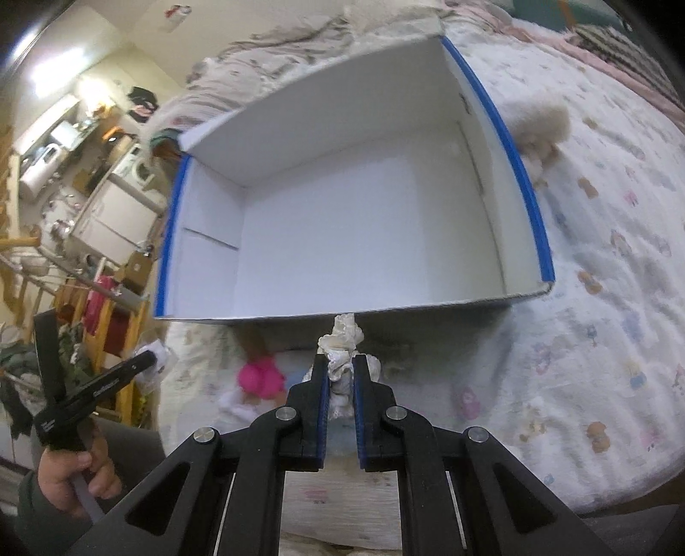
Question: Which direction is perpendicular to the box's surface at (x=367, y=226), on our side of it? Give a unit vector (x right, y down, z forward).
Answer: x=-0.43, y=-0.21, z=-0.87

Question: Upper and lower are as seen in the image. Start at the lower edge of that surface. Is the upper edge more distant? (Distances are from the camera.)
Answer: Yes.

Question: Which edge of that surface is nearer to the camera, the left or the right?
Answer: Right.

